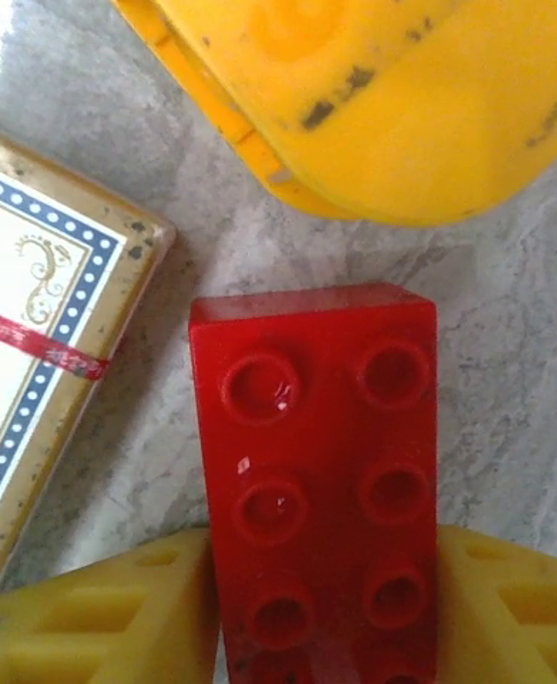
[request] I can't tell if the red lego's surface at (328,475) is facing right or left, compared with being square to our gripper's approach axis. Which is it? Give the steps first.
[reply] Normal (right, down, forward): x=0.07, y=0.21, z=-0.97
Fingers: x=0.06, y=-0.43, z=0.90
Result: right
